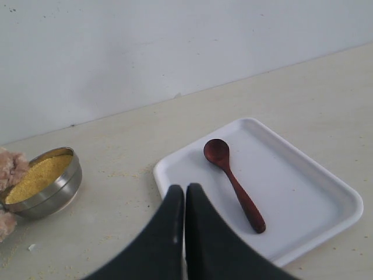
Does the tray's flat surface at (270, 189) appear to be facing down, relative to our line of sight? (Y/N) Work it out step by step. Normal (right, down, forward): [-0.35, -0.78, -0.53]
Result: N
